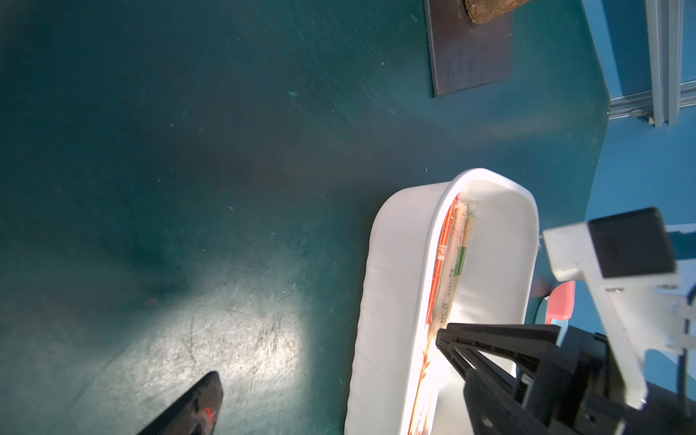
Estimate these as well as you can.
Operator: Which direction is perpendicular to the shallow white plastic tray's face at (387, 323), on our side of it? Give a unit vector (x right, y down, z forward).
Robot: (-0.89, -0.11, -0.44)
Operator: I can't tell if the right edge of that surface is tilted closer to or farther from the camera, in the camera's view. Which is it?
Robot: Closer.
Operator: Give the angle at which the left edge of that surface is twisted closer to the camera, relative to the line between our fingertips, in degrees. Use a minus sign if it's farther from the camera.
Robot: -64
